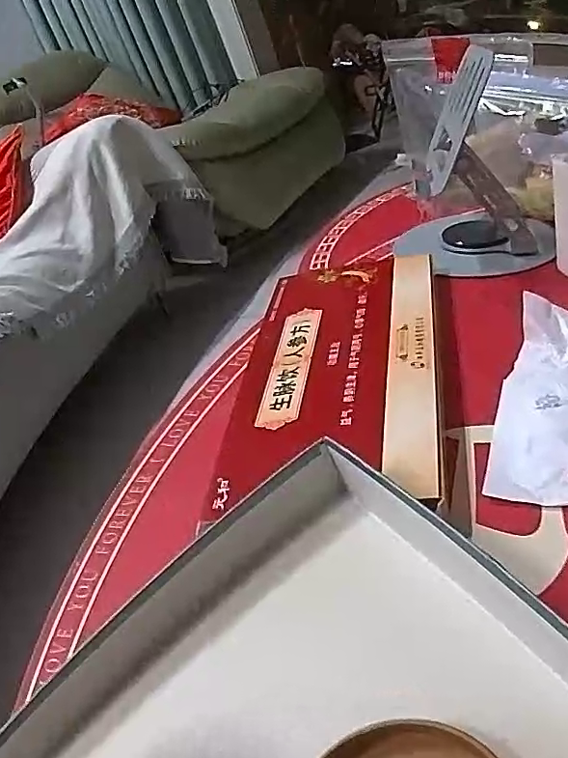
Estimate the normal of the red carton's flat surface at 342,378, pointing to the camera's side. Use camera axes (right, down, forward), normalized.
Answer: x=-0.31, y=-0.78, z=-0.54
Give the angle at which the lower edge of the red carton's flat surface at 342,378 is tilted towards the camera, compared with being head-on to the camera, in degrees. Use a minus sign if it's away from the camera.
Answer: 54
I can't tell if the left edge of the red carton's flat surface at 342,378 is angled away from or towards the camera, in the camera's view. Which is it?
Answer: Away from the camera
